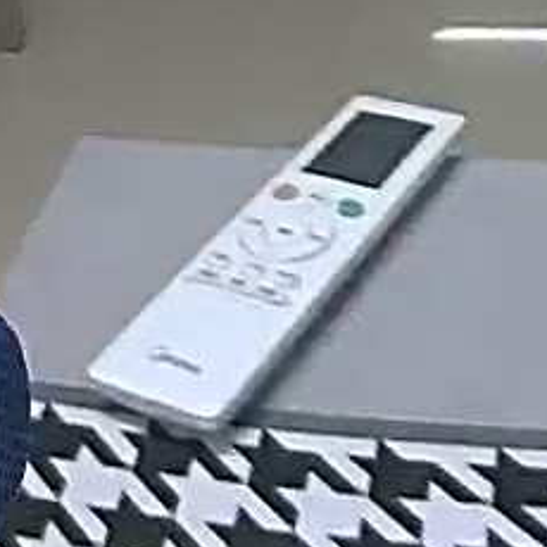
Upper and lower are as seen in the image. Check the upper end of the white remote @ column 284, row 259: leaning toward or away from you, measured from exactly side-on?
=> away
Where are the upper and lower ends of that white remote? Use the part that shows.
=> column 434, row 90 and column 135, row 426
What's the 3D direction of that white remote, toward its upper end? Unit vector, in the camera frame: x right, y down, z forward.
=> (0.49, -0.55, 0.67)
